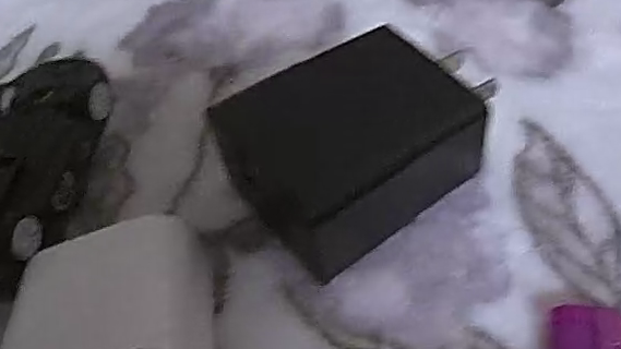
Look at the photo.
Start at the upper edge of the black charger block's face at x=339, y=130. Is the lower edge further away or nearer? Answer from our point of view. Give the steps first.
Normal (right, down, forward): [-0.06, -0.64, -0.76]
Result: Nearer.

